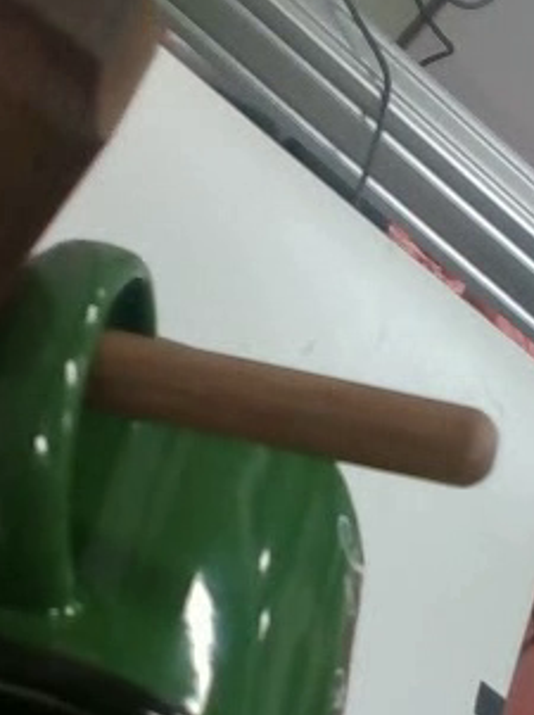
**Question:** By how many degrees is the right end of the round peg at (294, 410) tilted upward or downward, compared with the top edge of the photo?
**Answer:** Downward by 13 deg

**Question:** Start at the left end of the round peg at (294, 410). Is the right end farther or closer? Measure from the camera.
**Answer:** Closer

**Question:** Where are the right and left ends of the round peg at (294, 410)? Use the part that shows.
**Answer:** (495, 458) and (92, 363)

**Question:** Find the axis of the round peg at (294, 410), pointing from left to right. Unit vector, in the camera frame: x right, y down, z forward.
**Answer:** (0.95, 0.21, -0.24)

